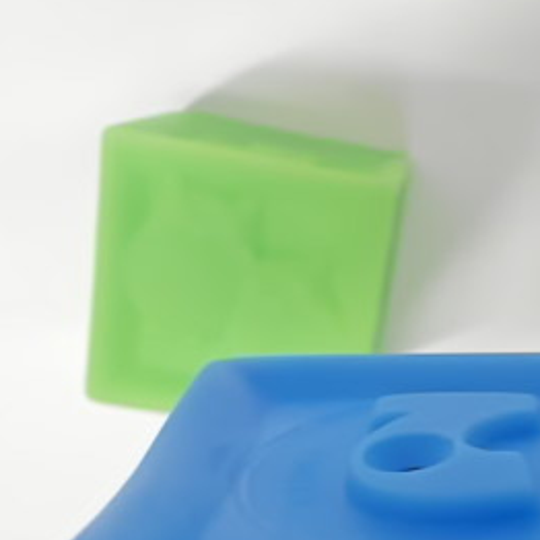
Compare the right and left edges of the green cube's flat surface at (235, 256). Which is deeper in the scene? the left edge
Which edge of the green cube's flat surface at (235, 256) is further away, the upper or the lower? the lower edge
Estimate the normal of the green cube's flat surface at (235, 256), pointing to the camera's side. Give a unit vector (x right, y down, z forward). (-0.20, 0.18, -0.96)
